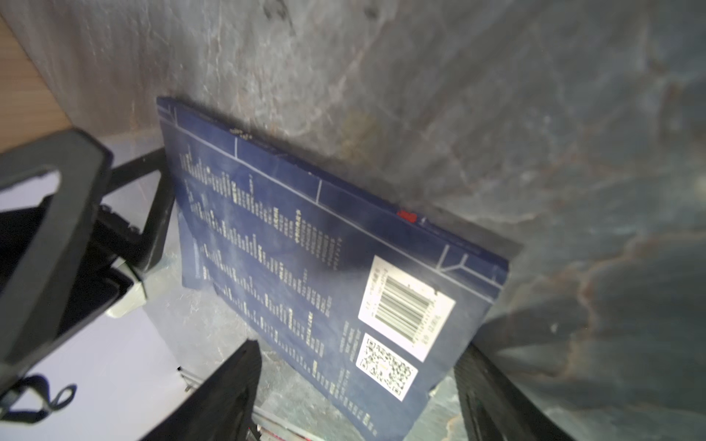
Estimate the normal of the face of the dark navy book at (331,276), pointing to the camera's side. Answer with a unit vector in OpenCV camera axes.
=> [-0.55, 0.39, -0.74]
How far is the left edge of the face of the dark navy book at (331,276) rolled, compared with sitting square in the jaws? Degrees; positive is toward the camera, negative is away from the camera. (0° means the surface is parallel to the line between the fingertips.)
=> -33
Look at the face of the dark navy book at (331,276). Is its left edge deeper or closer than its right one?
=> deeper
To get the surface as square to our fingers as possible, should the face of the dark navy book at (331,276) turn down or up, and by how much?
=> turn it down by 1 degree
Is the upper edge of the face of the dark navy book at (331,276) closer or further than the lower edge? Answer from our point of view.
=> closer
